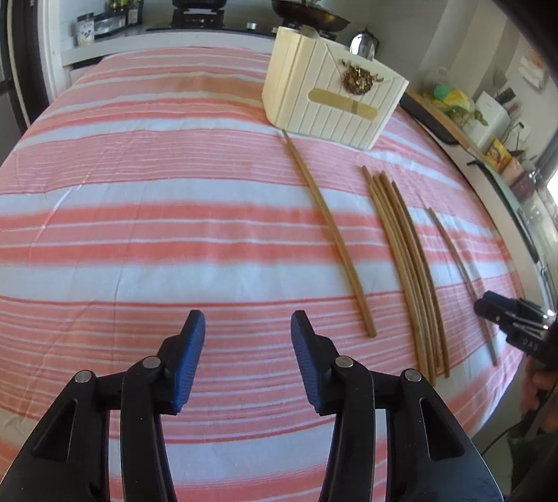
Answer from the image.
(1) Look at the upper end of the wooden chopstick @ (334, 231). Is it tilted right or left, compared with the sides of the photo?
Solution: Left.
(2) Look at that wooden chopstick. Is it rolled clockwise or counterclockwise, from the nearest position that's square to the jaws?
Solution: Counterclockwise.
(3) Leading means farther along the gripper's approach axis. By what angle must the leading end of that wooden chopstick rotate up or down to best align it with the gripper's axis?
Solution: Turn it 47° down.
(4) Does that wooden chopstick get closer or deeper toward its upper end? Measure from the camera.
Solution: Deeper.
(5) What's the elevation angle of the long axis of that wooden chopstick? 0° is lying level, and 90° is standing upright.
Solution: 0°.
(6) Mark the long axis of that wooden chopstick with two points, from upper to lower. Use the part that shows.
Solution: (282, 129) and (373, 337)
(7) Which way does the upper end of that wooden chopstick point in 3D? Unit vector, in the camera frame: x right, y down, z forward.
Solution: [-0.26, -0.86, 0.43]
